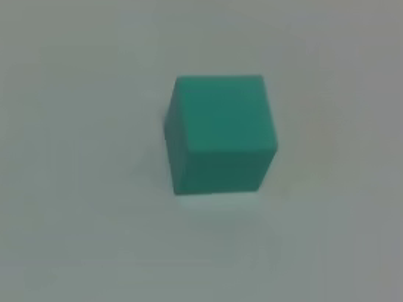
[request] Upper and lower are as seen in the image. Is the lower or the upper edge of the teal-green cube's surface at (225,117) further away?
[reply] Upper
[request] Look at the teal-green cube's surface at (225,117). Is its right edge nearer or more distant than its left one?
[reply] More distant
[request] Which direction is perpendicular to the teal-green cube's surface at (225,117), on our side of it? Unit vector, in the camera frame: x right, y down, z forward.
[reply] [0.17, -0.51, -0.84]
